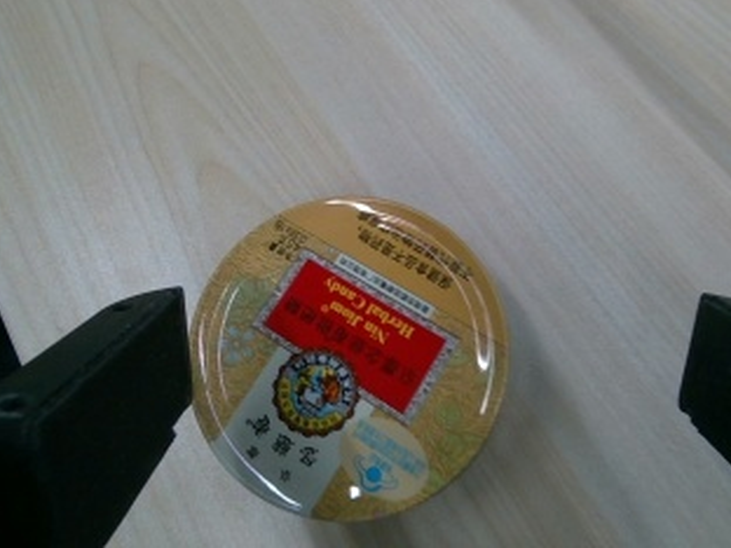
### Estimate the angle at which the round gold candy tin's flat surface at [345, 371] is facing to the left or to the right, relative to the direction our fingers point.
to the left by 4°

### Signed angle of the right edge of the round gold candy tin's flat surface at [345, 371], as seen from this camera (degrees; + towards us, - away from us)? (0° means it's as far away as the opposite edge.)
7

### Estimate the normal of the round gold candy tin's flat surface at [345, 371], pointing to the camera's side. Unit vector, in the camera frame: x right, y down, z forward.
[-0.09, -0.27, -0.96]

